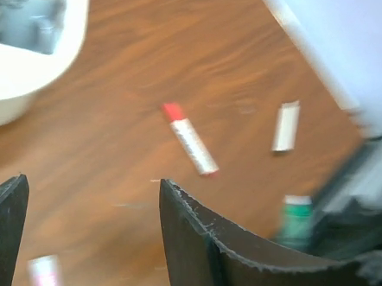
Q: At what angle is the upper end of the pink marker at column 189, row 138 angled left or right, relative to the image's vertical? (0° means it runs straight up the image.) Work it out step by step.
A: Ends: upper column 167, row 102; lower column 211, row 175
Result: Left by 32 degrees.
